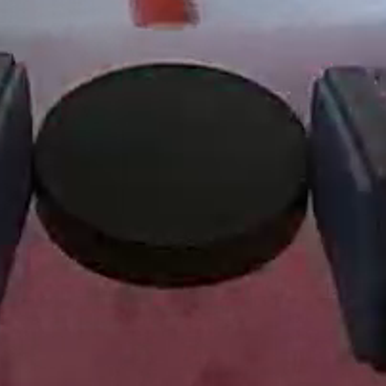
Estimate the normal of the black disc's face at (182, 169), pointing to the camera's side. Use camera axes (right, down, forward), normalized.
(0.02, -0.68, -0.73)
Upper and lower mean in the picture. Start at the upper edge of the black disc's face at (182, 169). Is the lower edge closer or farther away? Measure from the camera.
Closer.
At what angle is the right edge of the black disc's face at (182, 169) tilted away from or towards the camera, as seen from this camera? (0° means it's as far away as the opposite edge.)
Away by 1 degree.
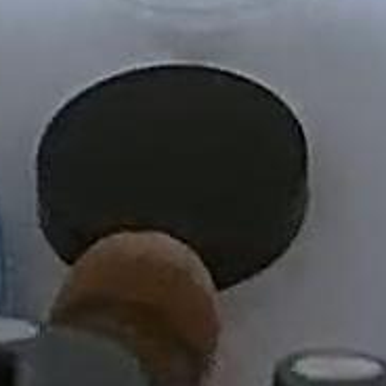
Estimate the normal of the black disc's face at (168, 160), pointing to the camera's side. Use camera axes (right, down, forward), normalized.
(0.00, -0.66, -0.76)
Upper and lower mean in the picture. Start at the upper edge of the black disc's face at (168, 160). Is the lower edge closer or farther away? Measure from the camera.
Closer.
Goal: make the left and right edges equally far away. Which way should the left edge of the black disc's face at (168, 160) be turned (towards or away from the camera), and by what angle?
Turn it towards the camera by 1 degree.
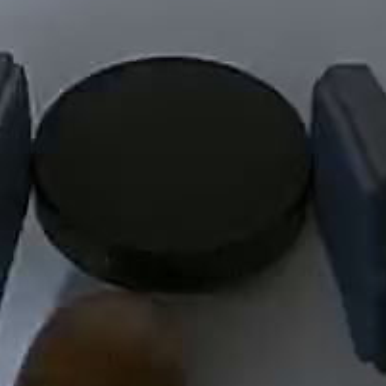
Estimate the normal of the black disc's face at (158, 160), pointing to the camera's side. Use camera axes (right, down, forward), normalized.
(-0.13, -0.52, -0.84)
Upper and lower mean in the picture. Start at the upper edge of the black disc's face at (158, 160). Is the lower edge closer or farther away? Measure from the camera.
Closer.
